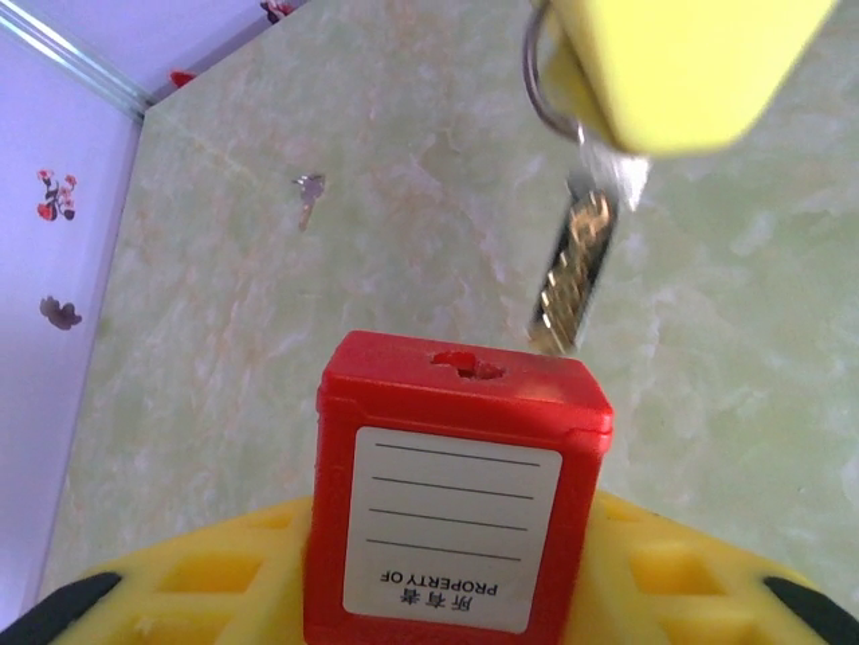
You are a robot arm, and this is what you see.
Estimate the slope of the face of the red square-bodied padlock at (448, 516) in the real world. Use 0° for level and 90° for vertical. 44 deg.
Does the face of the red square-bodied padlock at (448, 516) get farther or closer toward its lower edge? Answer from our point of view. Farther.
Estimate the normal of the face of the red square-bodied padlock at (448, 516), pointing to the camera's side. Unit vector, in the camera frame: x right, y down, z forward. x=-0.06, y=0.25, z=-0.97
